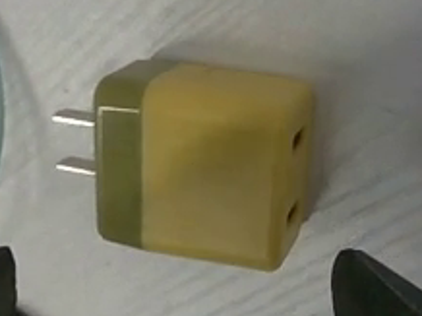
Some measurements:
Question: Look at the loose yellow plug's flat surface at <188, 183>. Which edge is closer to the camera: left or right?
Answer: right

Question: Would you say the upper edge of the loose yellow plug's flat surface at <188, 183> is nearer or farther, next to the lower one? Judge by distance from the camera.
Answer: nearer

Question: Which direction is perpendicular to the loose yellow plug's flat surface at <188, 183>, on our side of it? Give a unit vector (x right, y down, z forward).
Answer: x=-0.31, y=0.34, z=-0.89

